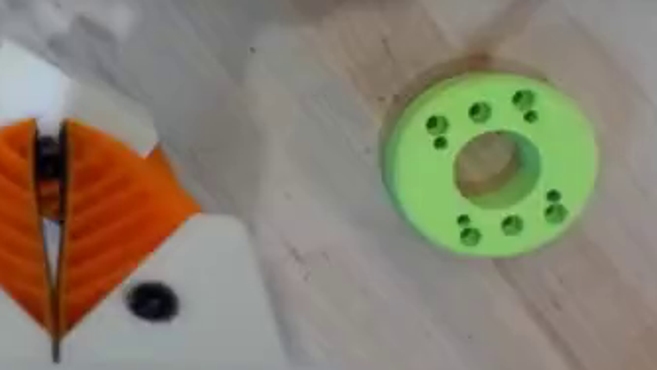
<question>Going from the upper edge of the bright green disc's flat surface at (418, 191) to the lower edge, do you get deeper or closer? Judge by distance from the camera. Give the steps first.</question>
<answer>Normal (right, down, forward): [0.23, 0.28, -0.93]
Result: deeper</answer>
